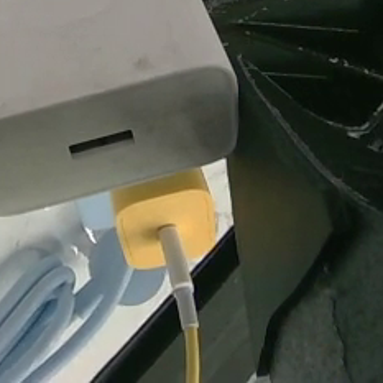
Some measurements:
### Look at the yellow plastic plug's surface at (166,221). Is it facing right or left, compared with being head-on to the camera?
right

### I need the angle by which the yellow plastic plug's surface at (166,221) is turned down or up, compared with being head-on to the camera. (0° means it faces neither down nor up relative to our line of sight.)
50° down

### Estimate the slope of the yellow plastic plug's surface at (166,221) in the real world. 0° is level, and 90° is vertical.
34°

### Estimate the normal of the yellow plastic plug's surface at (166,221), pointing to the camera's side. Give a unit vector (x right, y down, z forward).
[0.19, 0.73, -0.65]

